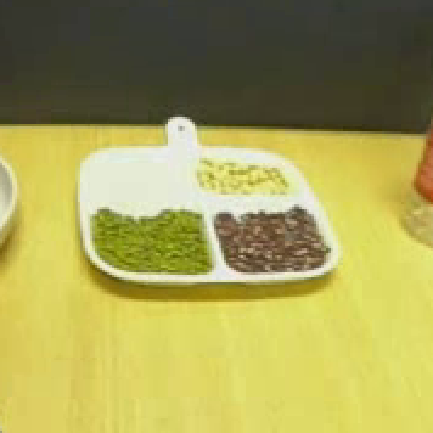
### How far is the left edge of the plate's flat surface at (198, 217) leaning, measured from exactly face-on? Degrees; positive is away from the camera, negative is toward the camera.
-9

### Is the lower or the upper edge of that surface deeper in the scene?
the upper edge

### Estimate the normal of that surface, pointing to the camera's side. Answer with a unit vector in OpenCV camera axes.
(0.11, -0.81, -0.58)

